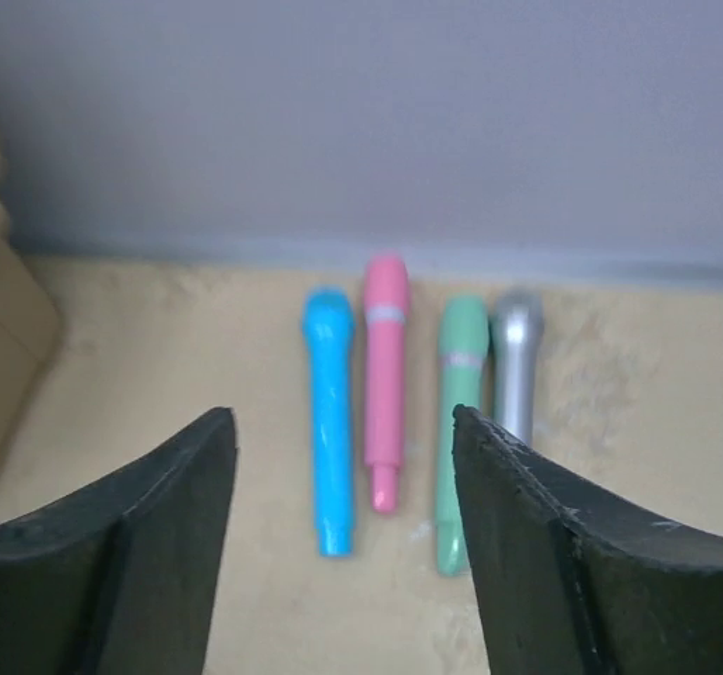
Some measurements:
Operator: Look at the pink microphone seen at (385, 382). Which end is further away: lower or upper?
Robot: The upper end.
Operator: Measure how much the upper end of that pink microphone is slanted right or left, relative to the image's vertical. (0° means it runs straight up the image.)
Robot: 1° right.
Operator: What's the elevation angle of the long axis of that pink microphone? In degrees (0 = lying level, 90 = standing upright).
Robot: 4°.
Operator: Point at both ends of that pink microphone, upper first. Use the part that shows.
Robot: (387, 255) and (383, 512)
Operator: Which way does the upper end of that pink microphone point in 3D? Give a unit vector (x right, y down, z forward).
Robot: (0.03, -0.89, 0.45)
